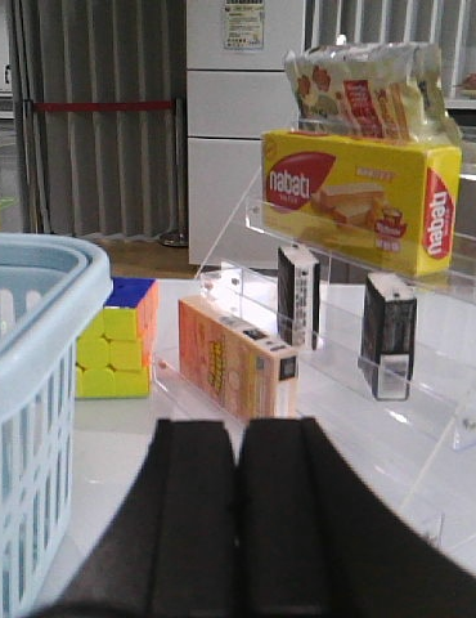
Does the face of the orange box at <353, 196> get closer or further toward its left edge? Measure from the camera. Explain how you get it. Normal (right, down, forward): x=-0.83, y=0.20, z=-0.52
Result: Further
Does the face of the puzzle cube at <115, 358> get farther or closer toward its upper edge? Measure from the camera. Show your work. Normal (right, down, forward): x=0.05, y=0.42, z=-0.91
Result: Closer
